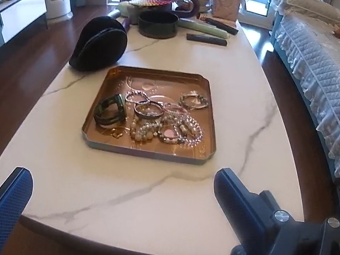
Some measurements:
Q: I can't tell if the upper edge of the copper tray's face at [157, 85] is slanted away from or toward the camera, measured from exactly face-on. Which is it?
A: Away from the camera.
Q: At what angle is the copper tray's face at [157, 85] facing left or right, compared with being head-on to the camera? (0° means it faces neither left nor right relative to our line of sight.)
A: Right by 8 degrees.
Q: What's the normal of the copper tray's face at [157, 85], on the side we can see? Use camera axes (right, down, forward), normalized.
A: [0.14, -0.65, -0.75]
